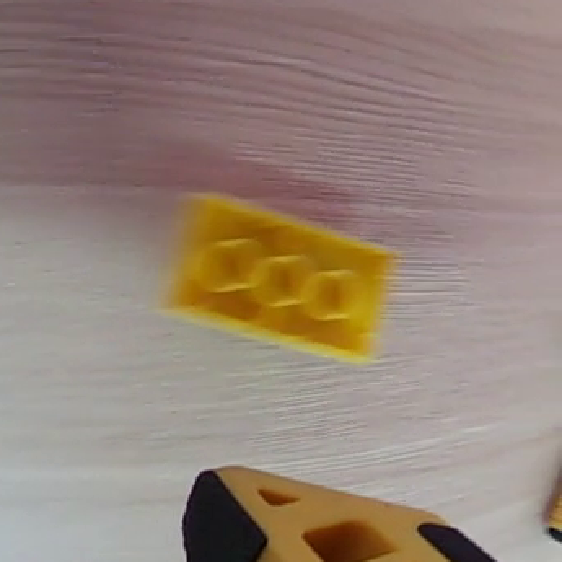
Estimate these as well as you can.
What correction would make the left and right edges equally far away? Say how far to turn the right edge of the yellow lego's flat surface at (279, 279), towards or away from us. Turn it towards us by 17°.
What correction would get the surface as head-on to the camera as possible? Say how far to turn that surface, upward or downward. Turn it up by 1°.
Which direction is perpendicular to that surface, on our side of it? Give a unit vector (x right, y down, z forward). x=0.30, y=0.03, z=-0.96
